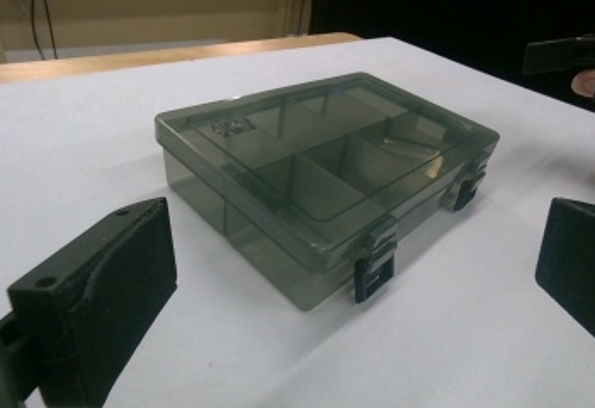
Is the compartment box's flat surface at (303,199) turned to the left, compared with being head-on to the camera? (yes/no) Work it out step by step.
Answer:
Normal (right, down, forward): [0.13, -0.79, -0.59]
Result: No
